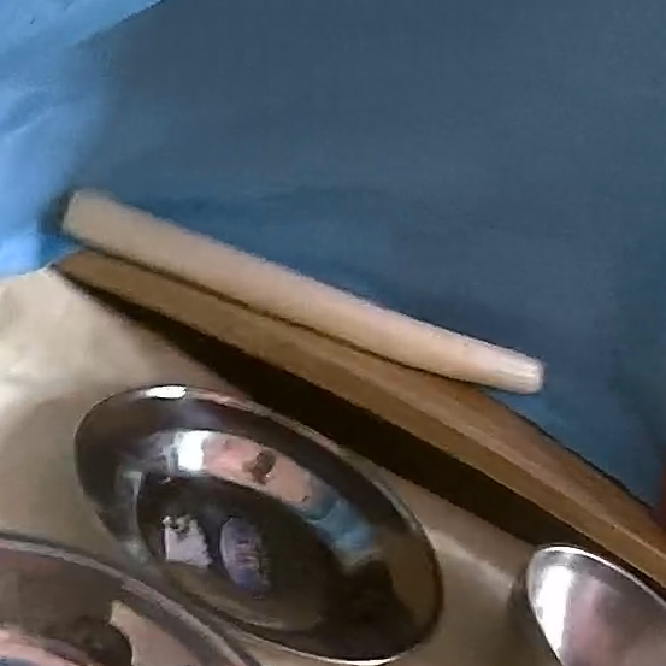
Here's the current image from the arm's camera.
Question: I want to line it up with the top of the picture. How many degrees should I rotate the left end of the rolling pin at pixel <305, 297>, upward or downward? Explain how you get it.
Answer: Ends: left <64, 217>; right <537, 400>
Result: turn it down by 21°

